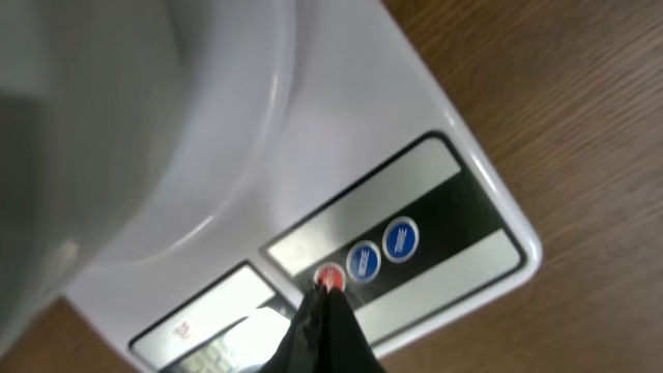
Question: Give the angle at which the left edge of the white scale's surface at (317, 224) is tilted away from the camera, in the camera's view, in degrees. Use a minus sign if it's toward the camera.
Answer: 8

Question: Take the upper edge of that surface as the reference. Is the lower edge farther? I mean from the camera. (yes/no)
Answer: Yes.

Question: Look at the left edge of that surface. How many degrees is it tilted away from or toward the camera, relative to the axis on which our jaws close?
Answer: 5° away from the camera.

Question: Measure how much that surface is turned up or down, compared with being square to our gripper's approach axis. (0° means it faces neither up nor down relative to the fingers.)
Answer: 7° up.

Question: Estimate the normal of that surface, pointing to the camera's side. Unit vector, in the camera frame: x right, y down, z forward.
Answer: [-0.09, 0.32, -0.94]

